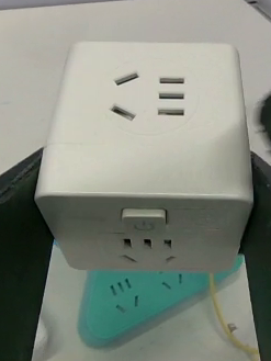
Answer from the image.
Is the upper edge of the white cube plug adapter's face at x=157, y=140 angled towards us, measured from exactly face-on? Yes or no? No.
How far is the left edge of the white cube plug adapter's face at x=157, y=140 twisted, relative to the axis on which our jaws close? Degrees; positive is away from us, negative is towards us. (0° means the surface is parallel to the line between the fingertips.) 0
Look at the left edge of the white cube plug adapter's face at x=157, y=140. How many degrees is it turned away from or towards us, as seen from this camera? 1 degree away.
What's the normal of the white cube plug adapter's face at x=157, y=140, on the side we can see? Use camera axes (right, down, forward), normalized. x=-0.06, y=-0.47, z=-0.88
